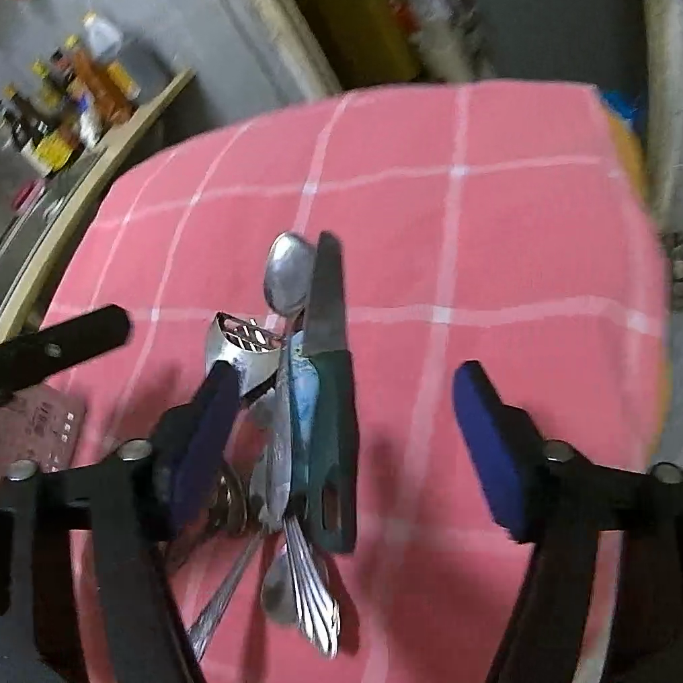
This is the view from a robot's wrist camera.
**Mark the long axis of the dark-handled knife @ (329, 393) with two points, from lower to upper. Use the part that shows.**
(334, 553) and (326, 231)

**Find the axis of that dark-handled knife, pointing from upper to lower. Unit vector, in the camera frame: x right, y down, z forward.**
(0.04, 0.84, -0.54)

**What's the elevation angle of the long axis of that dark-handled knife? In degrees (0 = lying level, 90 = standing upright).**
2°.

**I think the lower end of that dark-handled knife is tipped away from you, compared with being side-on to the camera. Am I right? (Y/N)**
N

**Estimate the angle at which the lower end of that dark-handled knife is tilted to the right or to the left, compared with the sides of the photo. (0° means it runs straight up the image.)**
2° to the right.

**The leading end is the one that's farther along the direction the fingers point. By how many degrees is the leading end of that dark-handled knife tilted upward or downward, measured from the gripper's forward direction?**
31° upward.

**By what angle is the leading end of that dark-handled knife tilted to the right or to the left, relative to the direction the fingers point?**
3° to the left.

